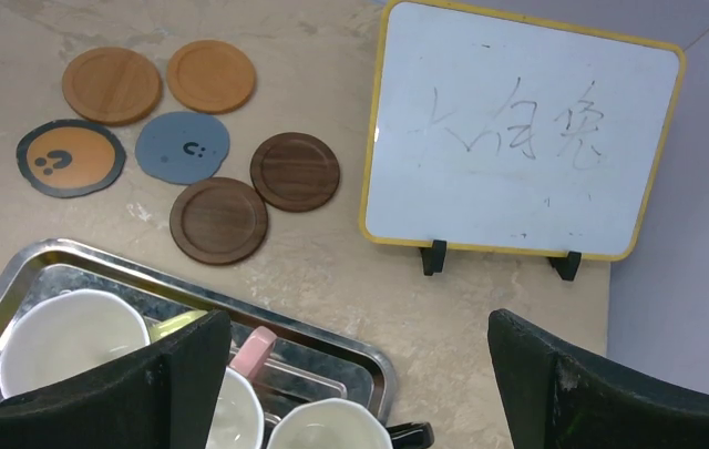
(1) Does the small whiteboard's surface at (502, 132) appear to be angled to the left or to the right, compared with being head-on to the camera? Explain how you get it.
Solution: Normal (right, down, forward): [0.14, 0.19, -0.97]
Result: Right.
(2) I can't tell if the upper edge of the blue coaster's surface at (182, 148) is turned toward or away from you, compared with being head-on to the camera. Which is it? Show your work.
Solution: Normal (right, down, forward): [0.17, -0.38, -0.91]
Result: Away.
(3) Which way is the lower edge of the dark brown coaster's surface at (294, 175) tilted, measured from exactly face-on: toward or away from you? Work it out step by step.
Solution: Normal (right, down, forward): [0.17, -0.39, -0.90]
Result: Toward.
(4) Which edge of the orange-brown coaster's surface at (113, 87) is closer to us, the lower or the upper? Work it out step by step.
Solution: Normal (right, down, forward): [0.15, -0.38, -0.91]
Result: Lower.
